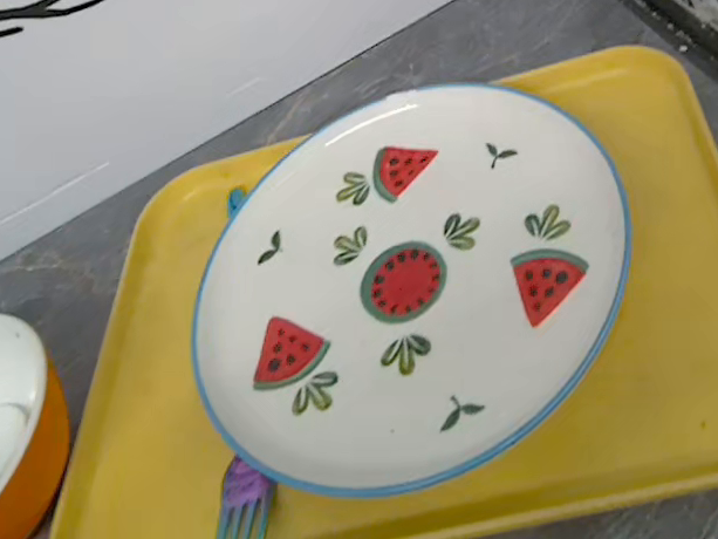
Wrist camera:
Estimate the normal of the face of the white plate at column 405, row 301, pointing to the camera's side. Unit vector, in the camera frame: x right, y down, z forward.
[-0.38, -0.57, -0.73]
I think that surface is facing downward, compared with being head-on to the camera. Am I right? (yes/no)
No.
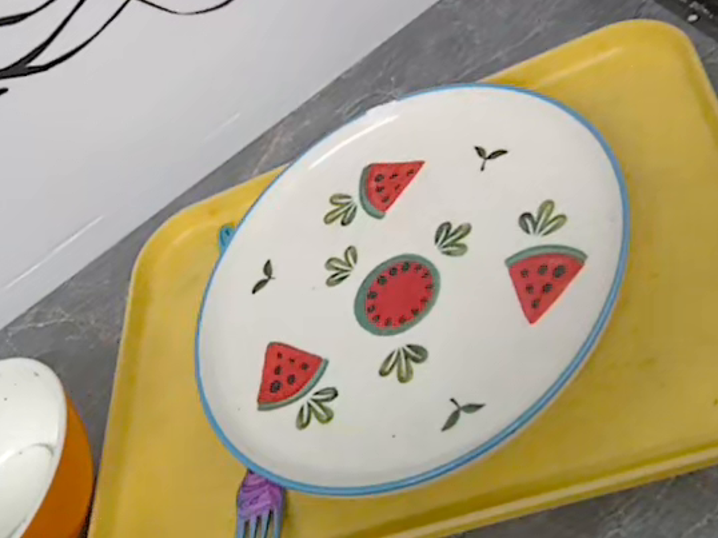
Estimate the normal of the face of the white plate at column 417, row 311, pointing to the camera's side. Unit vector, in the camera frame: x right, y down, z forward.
[-0.44, -0.59, -0.67]
